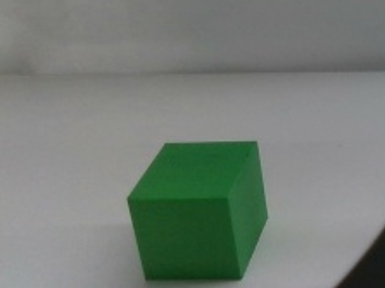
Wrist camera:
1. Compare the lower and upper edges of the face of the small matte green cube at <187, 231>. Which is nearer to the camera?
the upper edge
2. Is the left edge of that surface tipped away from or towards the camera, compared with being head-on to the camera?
away
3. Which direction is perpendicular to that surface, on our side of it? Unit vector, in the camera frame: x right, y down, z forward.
(-0.36, 0.45, -0.82)
